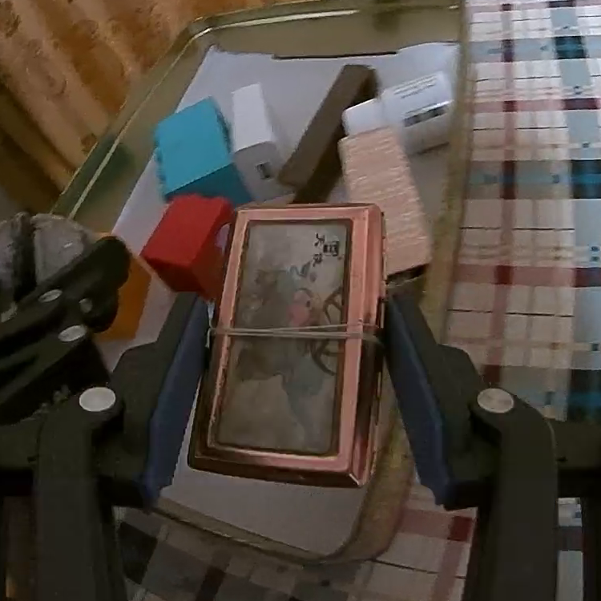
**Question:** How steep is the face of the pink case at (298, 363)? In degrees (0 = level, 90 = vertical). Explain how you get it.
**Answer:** Normal (right, down, forward): (-0.10, -0.39, -0.91)
Up: (-0.36, -0.45, -0.82)
Result: 16 deg

